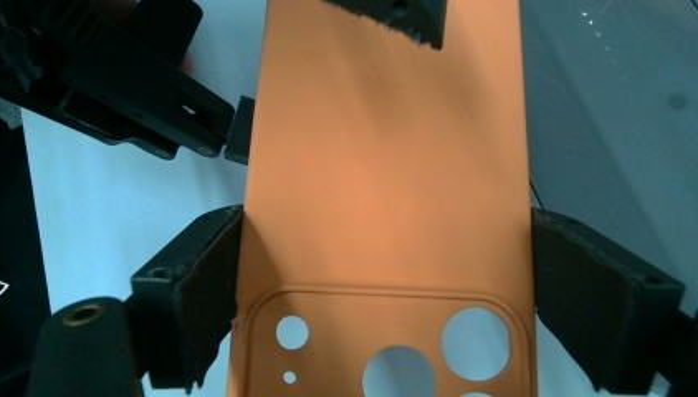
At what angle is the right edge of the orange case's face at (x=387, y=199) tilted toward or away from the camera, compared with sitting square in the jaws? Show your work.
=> Normal (right, down, forward): [-0.02, -0.19, -0.98]
Line between the fingertips: [1.00, 0.01, 0.01]
Result: Toward by 2°
